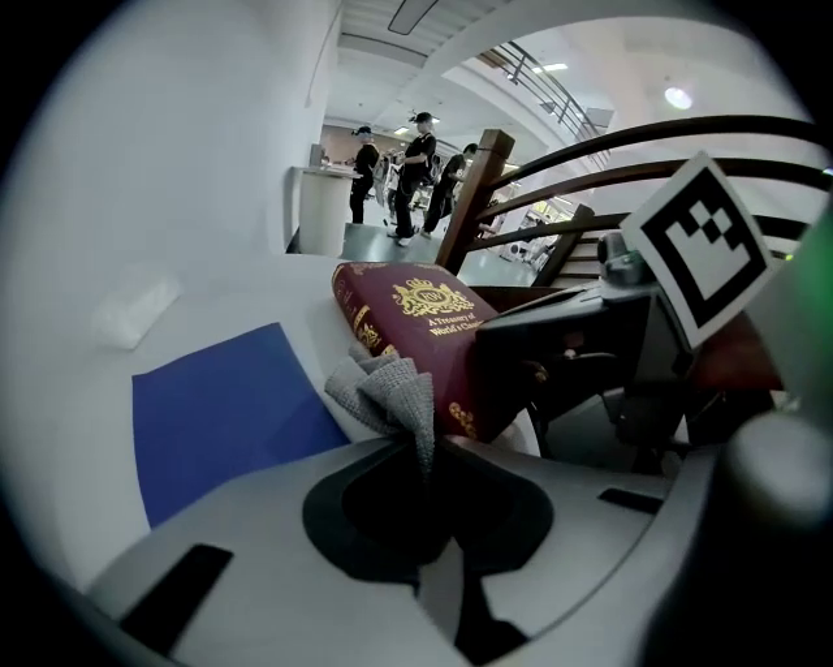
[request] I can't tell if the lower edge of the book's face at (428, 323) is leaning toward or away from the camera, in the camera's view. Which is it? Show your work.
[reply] Normal (right, down, forward): x=0.30, y=-0.70, z=-0.65
Result: Toward.
